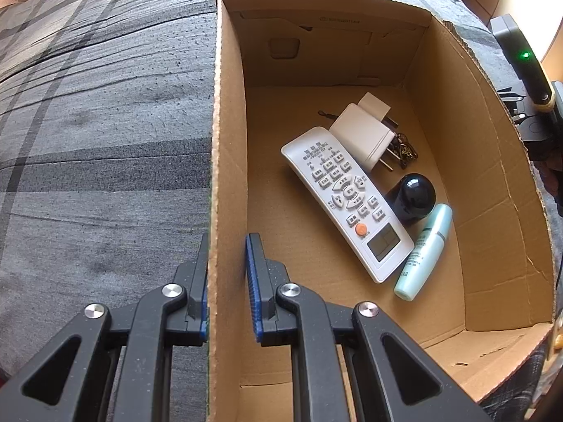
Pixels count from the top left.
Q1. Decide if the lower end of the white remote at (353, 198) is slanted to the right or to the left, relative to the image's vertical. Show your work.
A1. Ends: lower (398, 270); upper (301, 130)
Result: Right

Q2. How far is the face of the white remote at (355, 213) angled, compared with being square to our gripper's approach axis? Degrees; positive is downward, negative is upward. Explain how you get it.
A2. Normal (right, down, forward): x=0.13, y=-0.23, z=-0.97
Fingers: x=-0.21, y=-0.39, z=0.90
Result: -36

